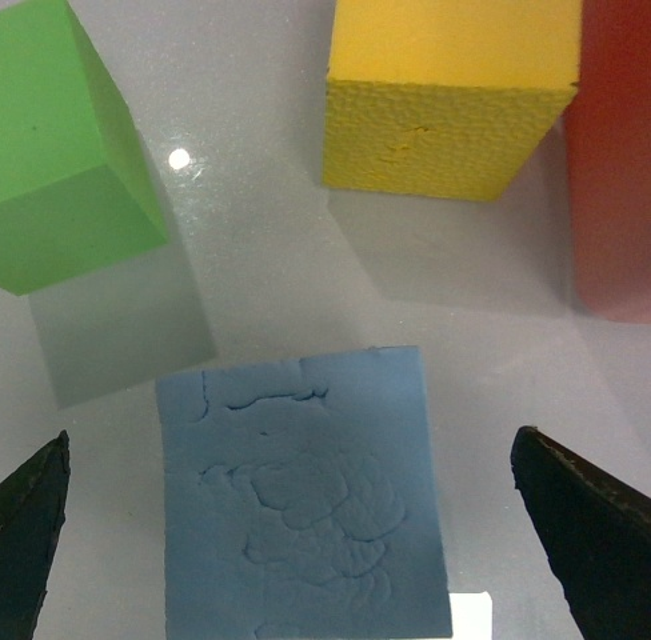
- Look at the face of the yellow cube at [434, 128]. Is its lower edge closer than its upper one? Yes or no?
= No.
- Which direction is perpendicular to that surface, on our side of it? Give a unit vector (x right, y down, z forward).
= [-0.16, 0.96, -0.22]
